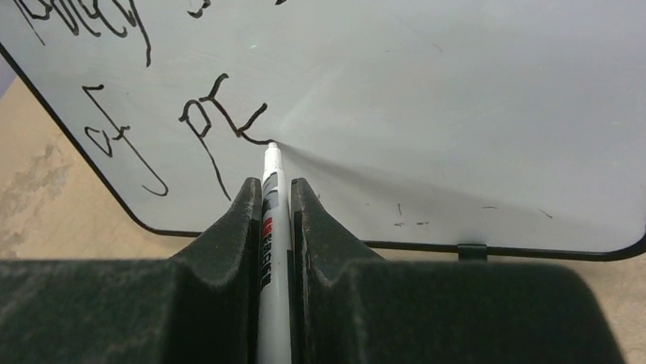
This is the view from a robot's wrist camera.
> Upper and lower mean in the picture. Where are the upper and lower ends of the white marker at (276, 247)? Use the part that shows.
(275, 143) and (276, 363)
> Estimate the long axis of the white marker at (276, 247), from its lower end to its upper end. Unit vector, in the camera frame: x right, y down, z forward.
(-0.11, -0.44, 0.89)
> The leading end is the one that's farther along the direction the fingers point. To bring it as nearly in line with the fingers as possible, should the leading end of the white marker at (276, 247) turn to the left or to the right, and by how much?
Turn it 1 degree right
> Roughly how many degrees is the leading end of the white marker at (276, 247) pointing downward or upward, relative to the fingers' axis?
26 degrees down
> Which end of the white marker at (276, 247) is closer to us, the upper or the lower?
Lower
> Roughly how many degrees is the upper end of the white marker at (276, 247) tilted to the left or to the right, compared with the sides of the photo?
0 degrees
